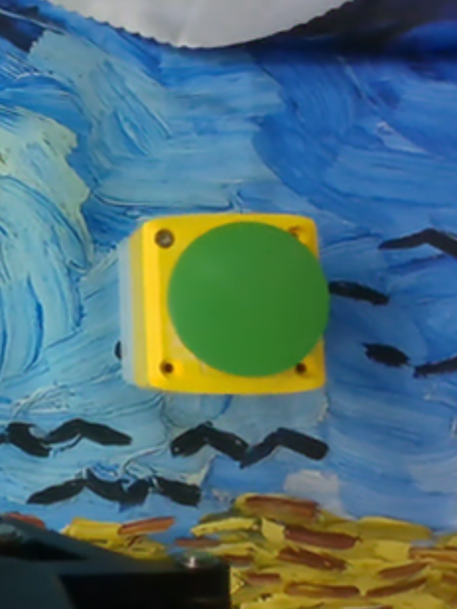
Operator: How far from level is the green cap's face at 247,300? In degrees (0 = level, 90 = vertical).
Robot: 3°
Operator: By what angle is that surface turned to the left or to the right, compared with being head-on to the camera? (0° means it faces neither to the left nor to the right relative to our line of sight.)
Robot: To the right by 15°
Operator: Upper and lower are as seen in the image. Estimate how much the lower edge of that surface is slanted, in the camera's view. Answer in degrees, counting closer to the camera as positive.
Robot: 5
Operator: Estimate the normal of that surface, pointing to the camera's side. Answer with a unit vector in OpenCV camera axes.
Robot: x=0.23, y=-0.08, z=-0.97
